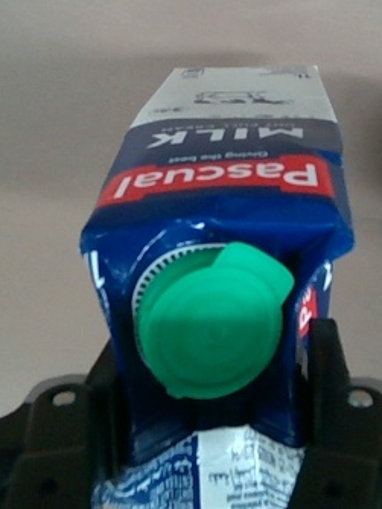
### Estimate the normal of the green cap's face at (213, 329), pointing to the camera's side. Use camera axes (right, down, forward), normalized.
x=0.01, y=0.26, z=-0.96

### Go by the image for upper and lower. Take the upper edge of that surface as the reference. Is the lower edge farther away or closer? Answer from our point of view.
Farther away

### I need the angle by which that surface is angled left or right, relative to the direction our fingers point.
Right by 8 degrees

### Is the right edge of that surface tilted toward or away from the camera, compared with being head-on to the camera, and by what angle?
Away from the camera by 3 degrees

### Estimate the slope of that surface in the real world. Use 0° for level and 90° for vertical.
14 degrees

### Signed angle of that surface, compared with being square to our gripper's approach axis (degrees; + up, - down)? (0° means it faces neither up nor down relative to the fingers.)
0

